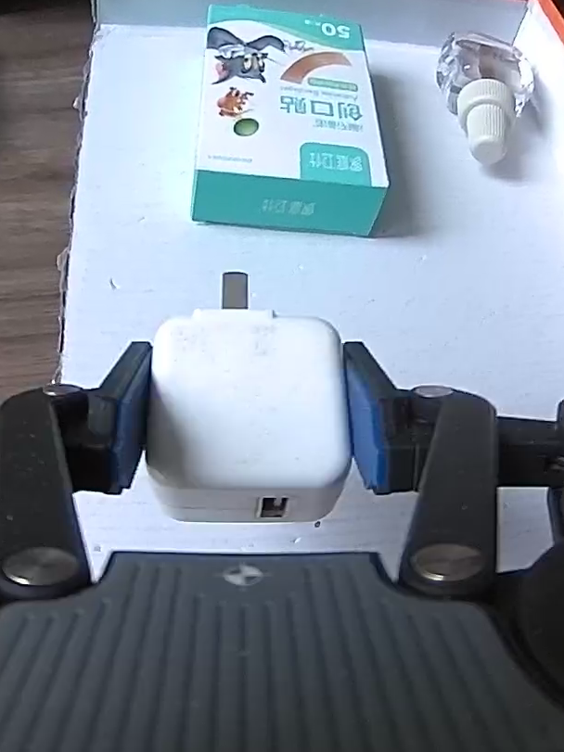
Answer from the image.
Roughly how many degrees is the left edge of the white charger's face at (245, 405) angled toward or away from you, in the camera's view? Toward by 1 degree
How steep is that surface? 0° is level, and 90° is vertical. 7 degrees
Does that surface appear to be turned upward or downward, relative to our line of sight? Up
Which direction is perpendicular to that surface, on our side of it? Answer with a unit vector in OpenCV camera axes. [0.06, -0.40, -0.91]
